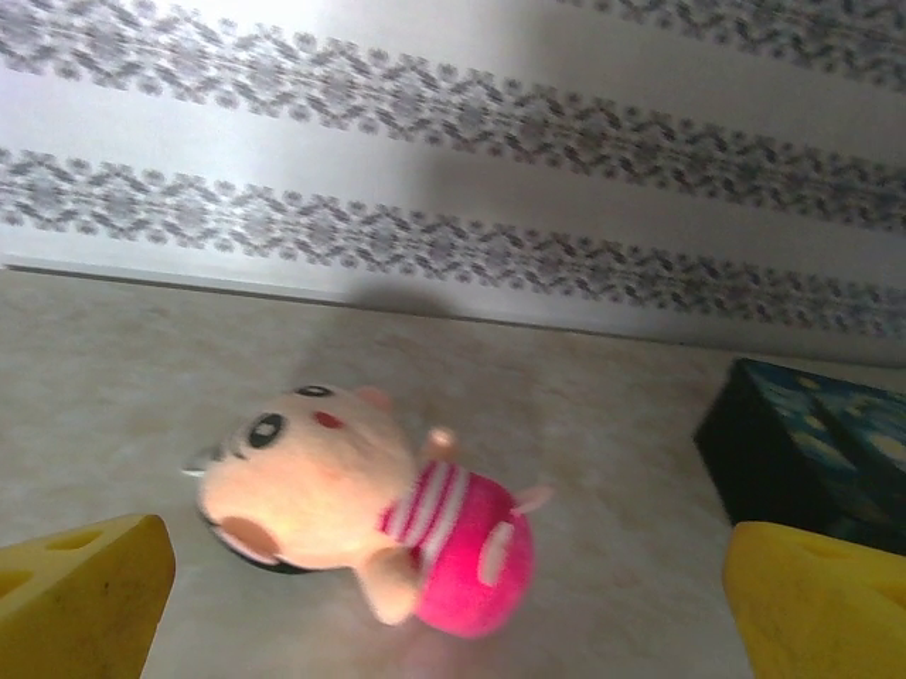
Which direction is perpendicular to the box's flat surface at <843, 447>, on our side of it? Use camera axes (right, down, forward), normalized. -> [0.21, -0.83, -0.52]
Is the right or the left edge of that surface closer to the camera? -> Left.
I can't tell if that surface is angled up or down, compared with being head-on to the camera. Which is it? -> Up.
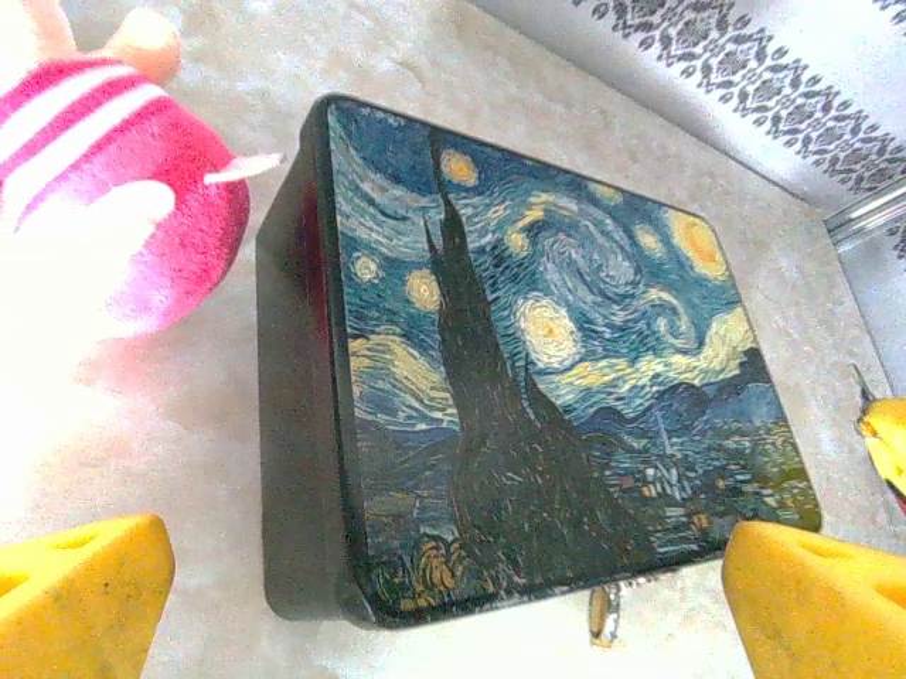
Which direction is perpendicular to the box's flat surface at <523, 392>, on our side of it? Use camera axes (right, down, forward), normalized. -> [0.53, -0.39, -0.76]
